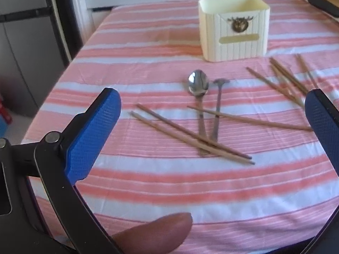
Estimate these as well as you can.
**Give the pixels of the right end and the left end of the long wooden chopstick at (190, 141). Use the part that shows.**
(254, 163) and (129, 113)

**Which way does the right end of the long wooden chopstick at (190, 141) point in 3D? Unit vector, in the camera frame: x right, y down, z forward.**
[0.82, 0.36, -0.45]

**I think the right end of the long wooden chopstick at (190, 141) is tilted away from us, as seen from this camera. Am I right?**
no

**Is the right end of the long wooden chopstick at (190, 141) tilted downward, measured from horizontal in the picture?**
yes

